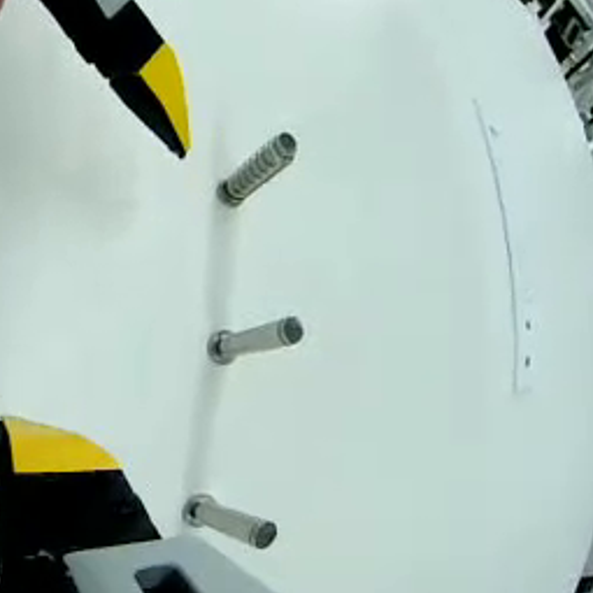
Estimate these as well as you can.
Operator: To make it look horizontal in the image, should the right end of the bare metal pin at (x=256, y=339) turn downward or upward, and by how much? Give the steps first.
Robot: Ends: right (x=303, y=327); left (x=207, y=350)
Result: Turn it down by 13°.
